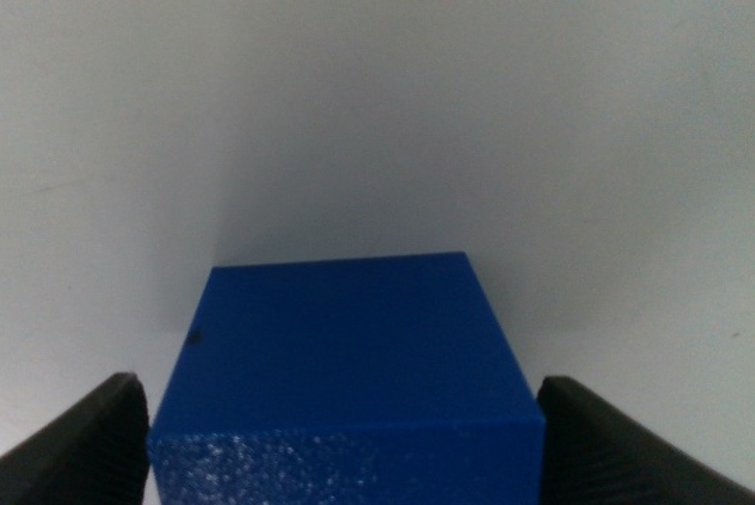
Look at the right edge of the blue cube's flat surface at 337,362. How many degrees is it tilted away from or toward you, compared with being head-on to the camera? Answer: 3° toward
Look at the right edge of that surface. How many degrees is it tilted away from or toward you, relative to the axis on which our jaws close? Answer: 4° toward
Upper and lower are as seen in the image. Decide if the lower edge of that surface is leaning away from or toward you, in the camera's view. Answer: toward
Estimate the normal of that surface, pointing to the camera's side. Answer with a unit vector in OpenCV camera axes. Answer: x=-0.01, y=-0.91, z=-0.42
